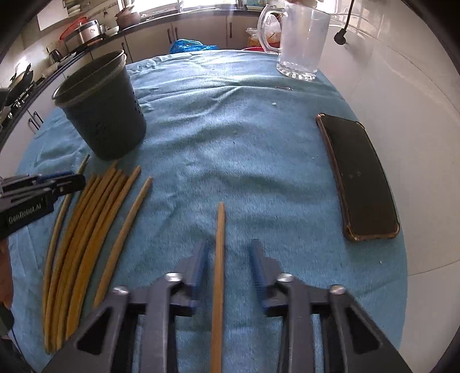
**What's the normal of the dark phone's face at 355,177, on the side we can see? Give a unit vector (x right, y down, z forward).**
[-0.05, -0.48, -0.88]

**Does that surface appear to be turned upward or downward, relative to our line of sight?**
Up.

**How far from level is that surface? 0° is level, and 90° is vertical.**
3°.

